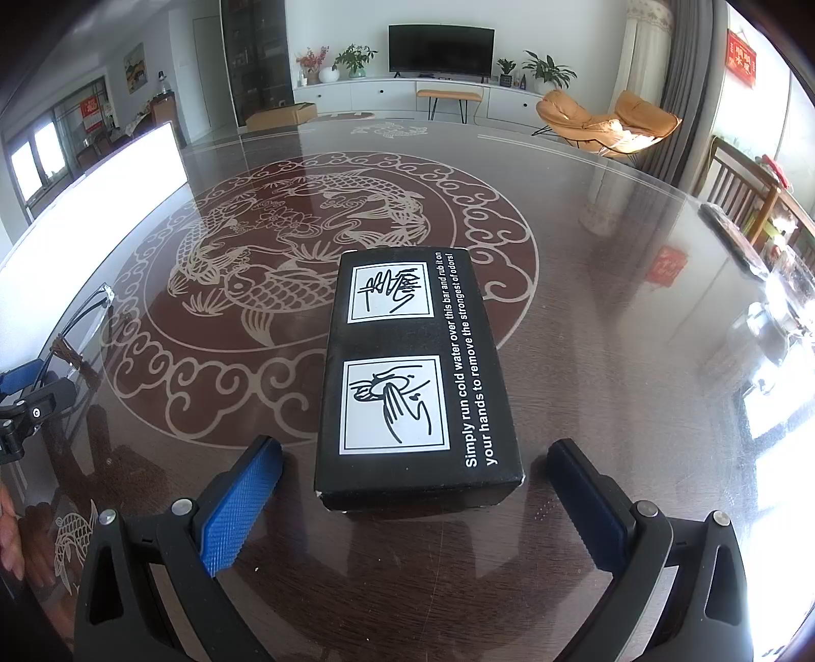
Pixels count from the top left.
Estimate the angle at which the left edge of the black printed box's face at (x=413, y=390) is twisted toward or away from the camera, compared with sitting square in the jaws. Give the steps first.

Normal (right, down, forward): (-0.02, -0.62, -0.79)
Line between the fingertips: (1.00, 0.00, -0.01)
Result: away from the camera by 1°

